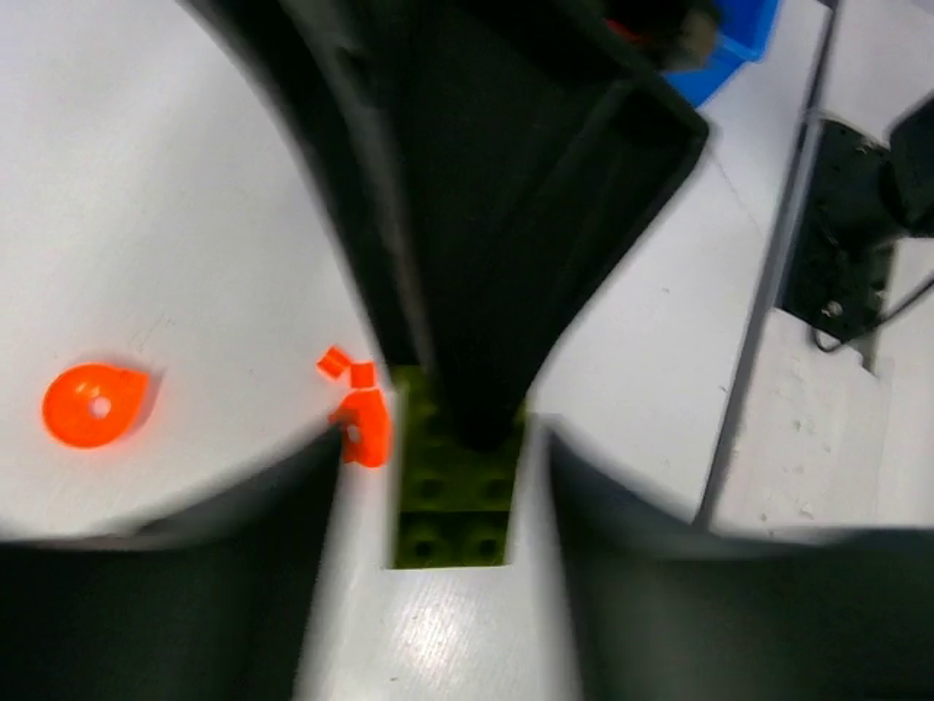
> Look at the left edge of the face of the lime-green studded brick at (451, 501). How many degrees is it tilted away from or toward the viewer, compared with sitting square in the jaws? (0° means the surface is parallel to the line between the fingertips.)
Toward the viewer by 10°
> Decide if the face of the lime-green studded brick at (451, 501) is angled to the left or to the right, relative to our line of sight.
To the right
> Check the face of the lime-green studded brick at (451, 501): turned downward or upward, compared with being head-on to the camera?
Downward
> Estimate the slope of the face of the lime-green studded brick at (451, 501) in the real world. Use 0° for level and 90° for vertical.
28°
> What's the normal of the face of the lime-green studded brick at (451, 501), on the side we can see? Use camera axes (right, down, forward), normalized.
[0.17, 0.26, -0.95]
